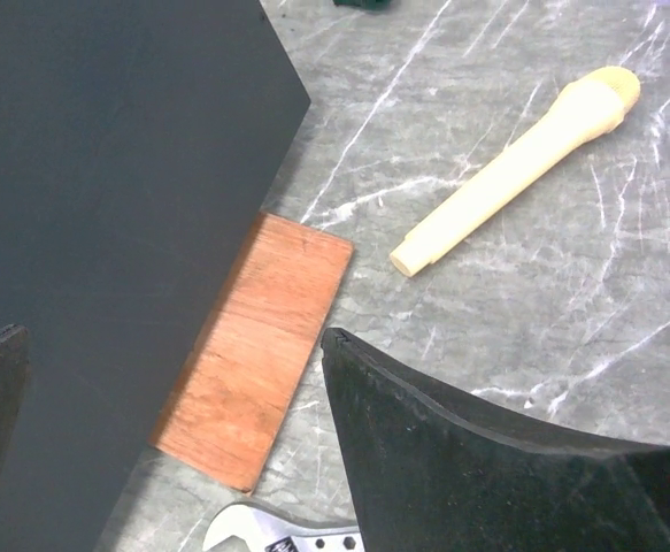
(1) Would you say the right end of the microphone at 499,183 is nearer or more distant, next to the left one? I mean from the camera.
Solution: more distant
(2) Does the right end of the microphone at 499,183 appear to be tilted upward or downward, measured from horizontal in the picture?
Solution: up
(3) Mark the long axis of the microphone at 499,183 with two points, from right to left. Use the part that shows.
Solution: 632,72 and 397,268
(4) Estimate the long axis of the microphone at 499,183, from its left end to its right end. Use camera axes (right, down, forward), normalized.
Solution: [0.75, -0.64, 0.17]
